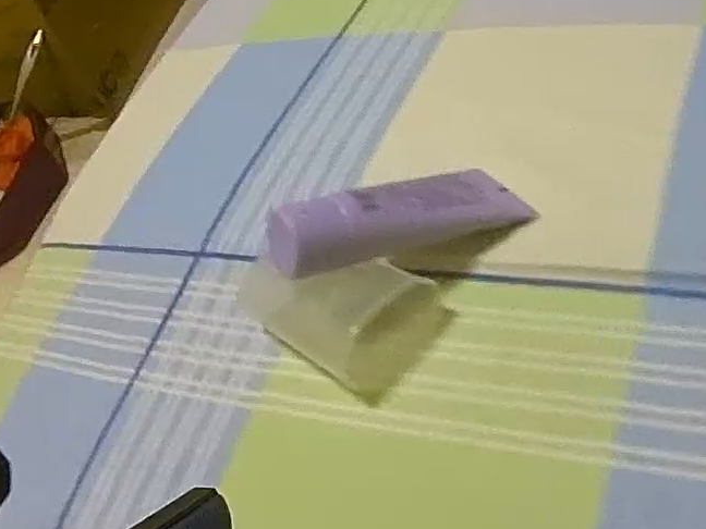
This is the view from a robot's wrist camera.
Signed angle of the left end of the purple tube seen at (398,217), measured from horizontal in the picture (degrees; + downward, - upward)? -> 13
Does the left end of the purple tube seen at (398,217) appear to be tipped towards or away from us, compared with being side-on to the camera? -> towards
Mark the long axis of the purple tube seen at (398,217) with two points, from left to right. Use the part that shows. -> (265,248) and (531,188)
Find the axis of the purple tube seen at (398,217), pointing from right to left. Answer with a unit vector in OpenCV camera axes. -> x=-0.82, y=0.21, z=-0.53
